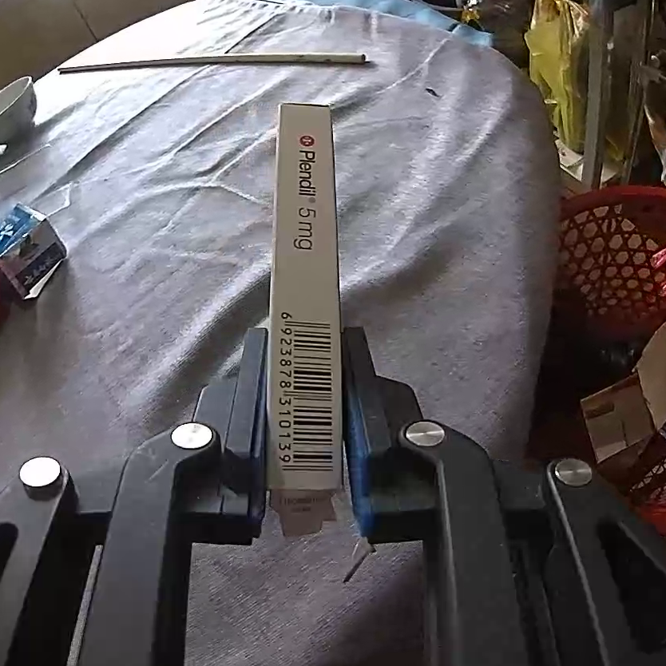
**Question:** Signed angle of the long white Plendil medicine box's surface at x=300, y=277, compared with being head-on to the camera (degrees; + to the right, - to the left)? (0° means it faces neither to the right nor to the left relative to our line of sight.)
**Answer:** 9

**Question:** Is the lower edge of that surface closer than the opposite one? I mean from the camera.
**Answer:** Yes.

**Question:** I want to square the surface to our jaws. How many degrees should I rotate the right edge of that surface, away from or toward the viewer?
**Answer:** Turn it toward the viewer by 7 deg.

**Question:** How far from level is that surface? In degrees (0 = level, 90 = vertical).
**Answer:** 28 deg.

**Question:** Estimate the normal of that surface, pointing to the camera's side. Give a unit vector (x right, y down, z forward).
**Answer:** x=0.19, y=-0.34, z=-0.92

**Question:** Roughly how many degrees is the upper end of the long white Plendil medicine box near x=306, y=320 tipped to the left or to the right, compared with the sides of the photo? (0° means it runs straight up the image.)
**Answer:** To the right by 1 deg.

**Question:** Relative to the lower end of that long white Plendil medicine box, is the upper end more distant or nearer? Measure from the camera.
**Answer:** More distant.

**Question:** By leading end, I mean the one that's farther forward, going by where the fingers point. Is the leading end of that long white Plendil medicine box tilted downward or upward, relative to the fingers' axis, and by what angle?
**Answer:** Upward by 42 deg.

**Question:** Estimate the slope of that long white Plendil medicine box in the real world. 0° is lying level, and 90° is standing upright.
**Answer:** 9 deg.

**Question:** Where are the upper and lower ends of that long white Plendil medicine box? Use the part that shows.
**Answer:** x=307, y=103 and x=303, y=535

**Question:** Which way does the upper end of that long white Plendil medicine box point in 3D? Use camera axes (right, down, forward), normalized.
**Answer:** x=-0.02, y=-0.94, z=0.33

